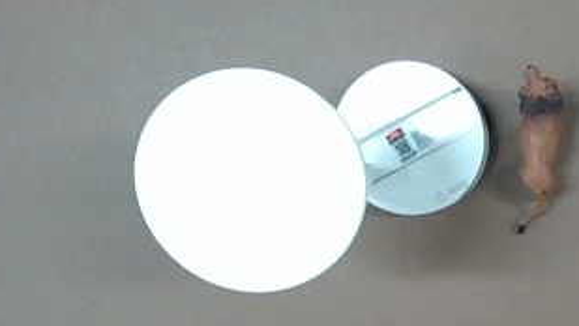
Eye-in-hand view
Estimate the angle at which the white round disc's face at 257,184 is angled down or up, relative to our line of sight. 1 degree down
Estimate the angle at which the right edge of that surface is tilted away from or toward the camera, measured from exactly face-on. 18 degrees toward
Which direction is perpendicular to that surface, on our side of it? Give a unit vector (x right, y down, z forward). [-0.27, 0.00, -0.96]
